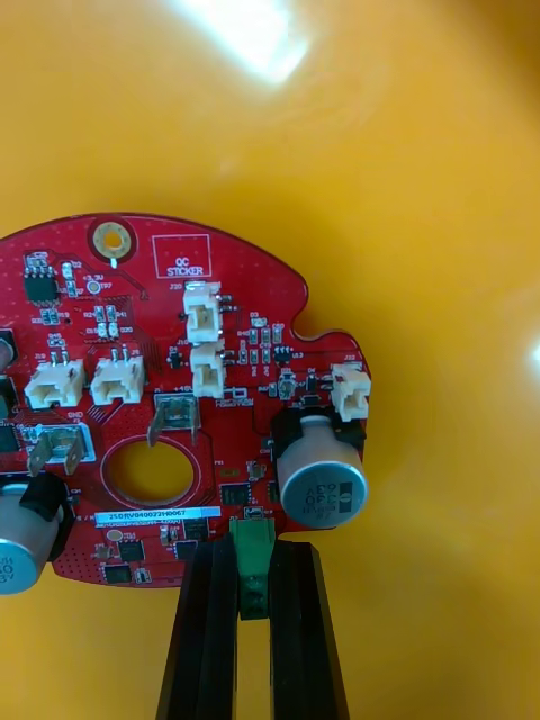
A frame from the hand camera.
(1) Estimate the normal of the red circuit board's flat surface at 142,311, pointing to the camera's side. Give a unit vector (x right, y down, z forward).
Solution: (0.08, 0.42, -0.90)
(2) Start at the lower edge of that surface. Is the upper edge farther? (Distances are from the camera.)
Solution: Nope.
